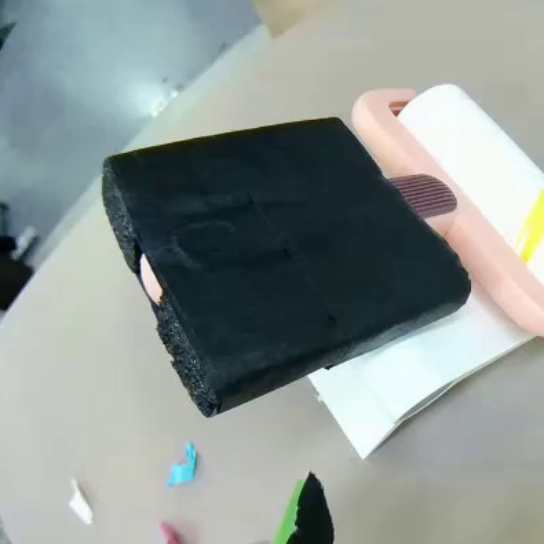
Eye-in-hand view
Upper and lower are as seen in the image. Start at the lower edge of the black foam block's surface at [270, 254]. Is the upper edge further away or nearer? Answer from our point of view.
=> Further away.
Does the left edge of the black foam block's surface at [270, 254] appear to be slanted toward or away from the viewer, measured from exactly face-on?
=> Toward.
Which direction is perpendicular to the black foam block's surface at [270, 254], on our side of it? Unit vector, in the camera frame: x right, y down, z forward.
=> x=0.20, y=-0.57, z=-0.80
